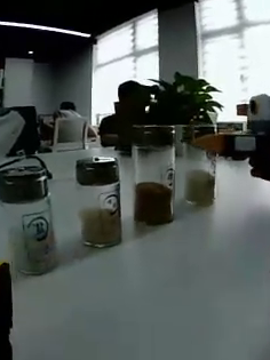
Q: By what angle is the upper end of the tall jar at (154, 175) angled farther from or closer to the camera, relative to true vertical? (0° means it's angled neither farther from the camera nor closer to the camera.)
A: 1° farther from the camera
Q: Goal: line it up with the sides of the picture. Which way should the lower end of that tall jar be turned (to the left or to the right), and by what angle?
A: turn it 1° to the right
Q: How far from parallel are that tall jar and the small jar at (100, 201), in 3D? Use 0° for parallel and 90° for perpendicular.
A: 4°
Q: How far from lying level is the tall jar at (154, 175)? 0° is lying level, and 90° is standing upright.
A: 88°
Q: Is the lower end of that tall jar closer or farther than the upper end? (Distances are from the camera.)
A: farther
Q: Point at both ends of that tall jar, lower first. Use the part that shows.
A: (152, 224) and (155, 125)
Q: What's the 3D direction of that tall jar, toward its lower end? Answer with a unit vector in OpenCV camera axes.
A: x=-0.01, y=0.98, z=0.20
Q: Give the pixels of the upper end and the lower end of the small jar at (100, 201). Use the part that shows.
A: (96, 156) and (105, 246)
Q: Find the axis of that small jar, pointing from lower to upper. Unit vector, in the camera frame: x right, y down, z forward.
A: x=-0.06, y=-0.98, z=-0.19
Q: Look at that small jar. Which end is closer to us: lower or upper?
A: the upper end
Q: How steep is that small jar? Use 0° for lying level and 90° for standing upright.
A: 87°
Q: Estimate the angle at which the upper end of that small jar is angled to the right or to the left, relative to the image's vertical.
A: 6° to the left
